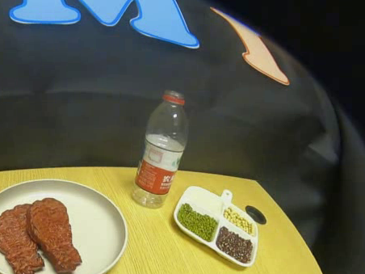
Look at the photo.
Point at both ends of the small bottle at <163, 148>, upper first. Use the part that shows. <175, 91> and <144, 206>
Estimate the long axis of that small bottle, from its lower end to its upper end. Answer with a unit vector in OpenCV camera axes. (0.31, -0.94, -0.13)
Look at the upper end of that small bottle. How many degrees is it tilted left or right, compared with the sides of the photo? 15° right
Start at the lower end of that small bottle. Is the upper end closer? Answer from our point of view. yep
